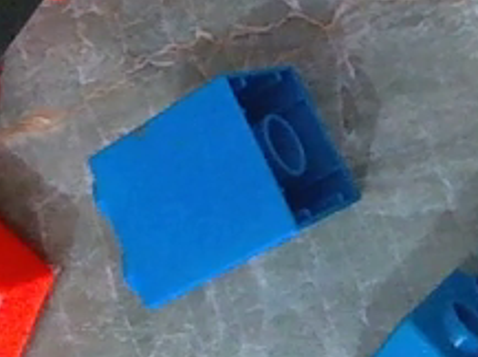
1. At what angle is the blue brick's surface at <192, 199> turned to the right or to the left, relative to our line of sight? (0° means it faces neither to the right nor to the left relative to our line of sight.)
32 degrees left
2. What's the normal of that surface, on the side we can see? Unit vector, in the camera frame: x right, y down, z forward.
[-0.48, 0.15, -0.86]
